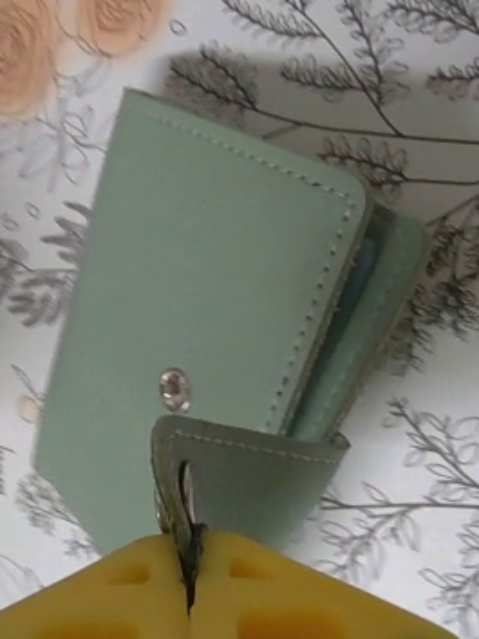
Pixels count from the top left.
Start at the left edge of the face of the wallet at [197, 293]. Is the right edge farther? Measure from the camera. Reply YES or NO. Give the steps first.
Normal (right, down, forward): [-0.65, 0.05, -0.76]
Result: NO
